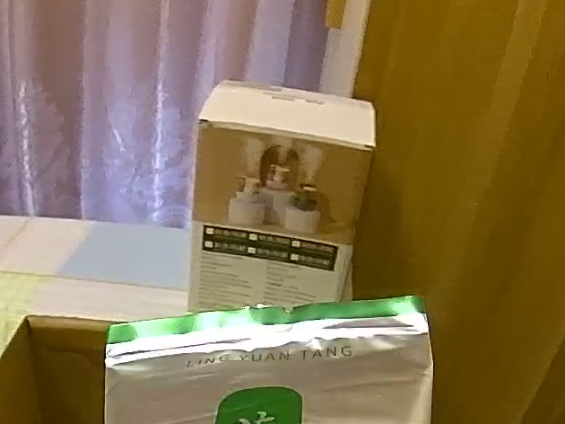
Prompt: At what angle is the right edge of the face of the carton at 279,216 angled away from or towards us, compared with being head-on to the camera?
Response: towards by 6 deg

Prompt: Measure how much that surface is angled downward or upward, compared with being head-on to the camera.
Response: down by 25 deg

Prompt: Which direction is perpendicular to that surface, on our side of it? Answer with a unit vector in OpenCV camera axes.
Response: x=-0.09, y=0.42, z=-0.90

